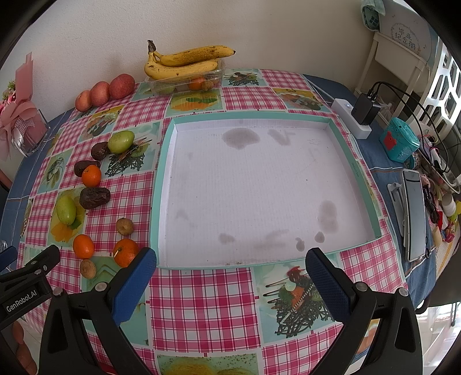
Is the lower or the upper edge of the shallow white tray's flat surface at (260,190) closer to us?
The lower edge.
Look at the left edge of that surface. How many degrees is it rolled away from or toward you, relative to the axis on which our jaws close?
0°.
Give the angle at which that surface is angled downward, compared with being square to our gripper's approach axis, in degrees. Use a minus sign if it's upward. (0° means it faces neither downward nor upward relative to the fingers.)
-41
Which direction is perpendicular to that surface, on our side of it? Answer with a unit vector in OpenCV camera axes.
[0.00, -0.50, -0.87]
